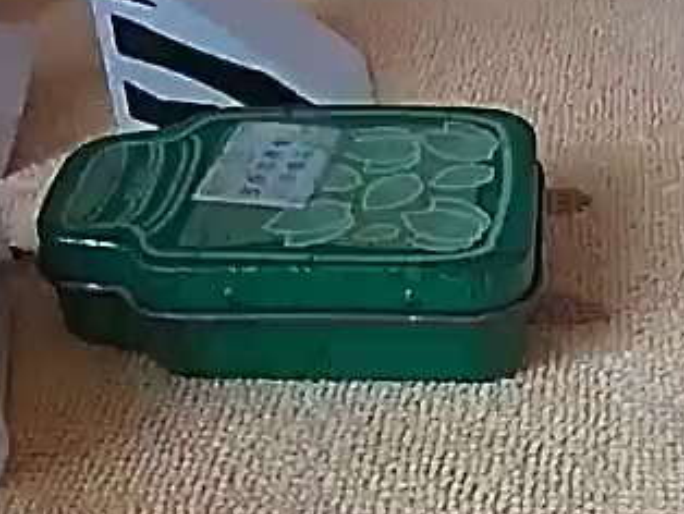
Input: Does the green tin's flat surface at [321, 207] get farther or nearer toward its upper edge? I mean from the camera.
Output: Farther.
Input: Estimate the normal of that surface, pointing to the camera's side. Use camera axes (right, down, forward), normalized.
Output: x=-0.07, y=-0.80, z=-0.59
